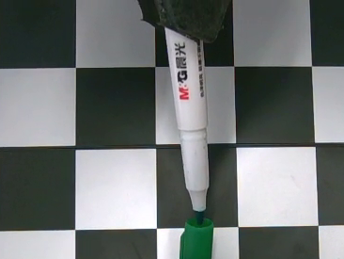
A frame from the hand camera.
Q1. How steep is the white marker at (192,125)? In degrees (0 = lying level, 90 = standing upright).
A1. 38°

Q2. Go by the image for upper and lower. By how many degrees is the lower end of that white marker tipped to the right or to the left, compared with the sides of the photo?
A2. right by 5°

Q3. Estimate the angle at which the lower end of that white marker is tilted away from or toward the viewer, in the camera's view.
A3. away by 20°

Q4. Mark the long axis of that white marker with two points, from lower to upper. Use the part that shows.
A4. (199,211) and (184,27)

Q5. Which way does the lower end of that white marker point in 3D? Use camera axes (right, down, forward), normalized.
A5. [0.10, 0.94, 0.33]

